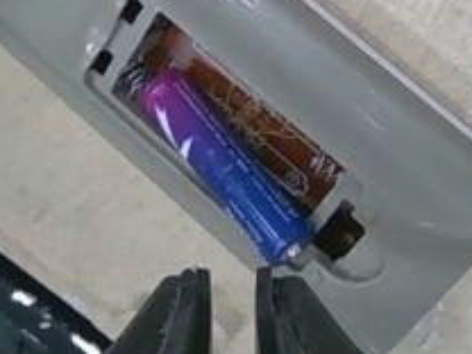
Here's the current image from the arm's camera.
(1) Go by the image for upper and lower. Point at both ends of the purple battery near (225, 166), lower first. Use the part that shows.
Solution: (298, 255) and (152, 78)
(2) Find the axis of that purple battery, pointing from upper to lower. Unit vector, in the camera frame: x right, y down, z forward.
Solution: [0.62, 0.75, -0.22]
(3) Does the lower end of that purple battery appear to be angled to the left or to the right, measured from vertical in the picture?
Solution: Right.
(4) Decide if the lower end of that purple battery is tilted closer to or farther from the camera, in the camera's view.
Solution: Closer.
